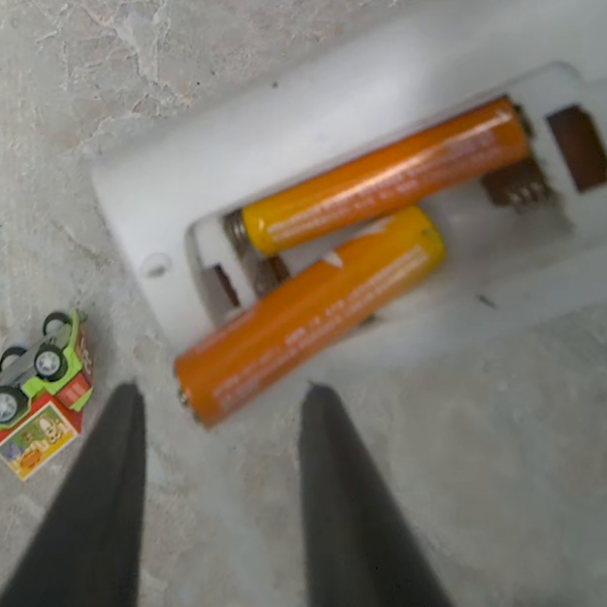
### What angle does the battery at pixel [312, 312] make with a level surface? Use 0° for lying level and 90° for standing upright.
1 degree

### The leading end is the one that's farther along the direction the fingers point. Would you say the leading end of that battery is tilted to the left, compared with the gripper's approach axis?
no

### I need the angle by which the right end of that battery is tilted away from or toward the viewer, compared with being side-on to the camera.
1 degree toward

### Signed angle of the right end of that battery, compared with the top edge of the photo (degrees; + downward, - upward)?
-35

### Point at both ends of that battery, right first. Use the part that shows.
[434, 226] and [185, 402]

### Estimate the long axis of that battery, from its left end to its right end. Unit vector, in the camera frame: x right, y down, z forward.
x=0.84, y=-0.54, z=-0.02

